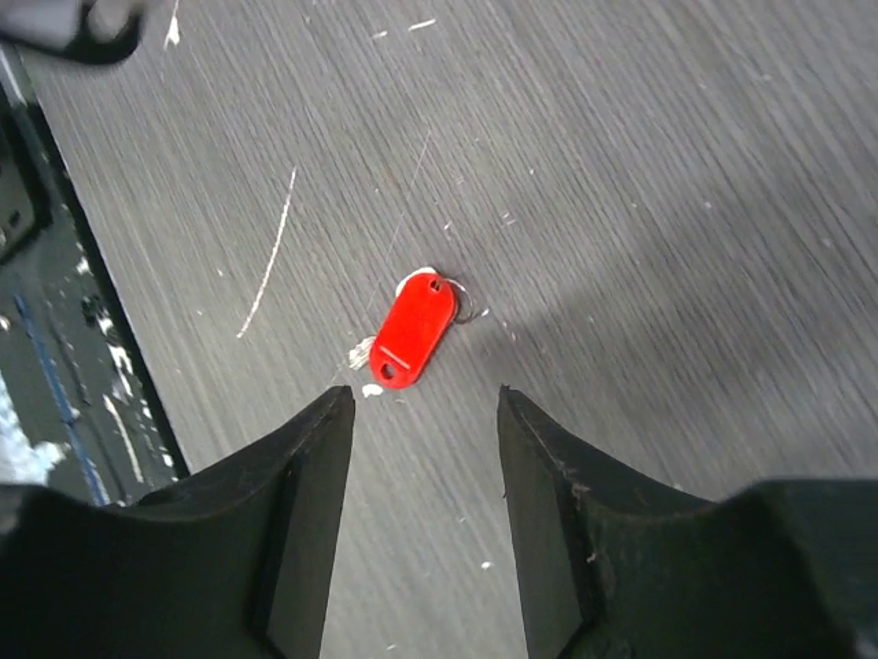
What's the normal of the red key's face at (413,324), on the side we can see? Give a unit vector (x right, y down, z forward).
[-0.37, 0.07, -0.93]
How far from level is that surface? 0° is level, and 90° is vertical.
2°
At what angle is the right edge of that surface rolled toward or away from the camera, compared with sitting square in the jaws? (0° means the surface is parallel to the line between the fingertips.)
22° toward
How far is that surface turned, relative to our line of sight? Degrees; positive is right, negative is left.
-24
